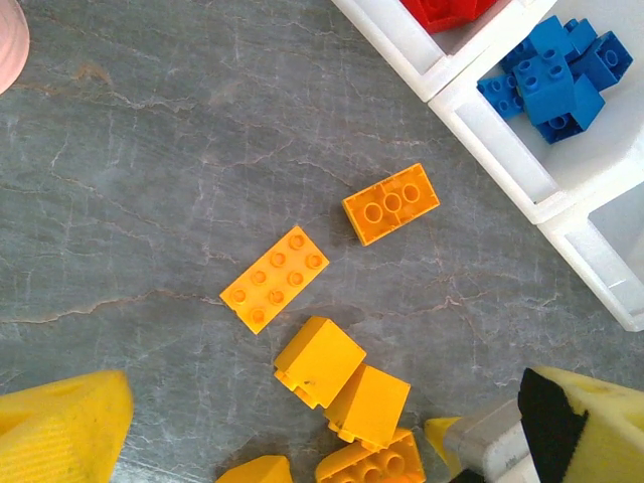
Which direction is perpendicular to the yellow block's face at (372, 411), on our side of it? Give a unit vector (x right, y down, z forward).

x=0.33, y=-0.11, z=-0.94

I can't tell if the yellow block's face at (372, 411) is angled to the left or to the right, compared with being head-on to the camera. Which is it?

To the right.

